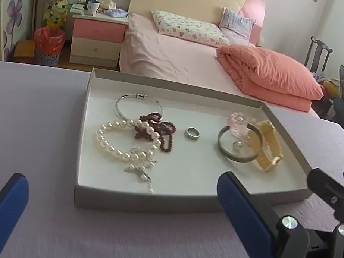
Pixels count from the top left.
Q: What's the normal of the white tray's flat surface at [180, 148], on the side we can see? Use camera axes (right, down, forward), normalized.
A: x=0.33, y=-0.73, z=-0.60
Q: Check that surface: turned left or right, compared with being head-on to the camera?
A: Right.
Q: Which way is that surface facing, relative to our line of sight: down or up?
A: Up.
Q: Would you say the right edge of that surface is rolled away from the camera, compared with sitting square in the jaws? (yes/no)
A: Yes.
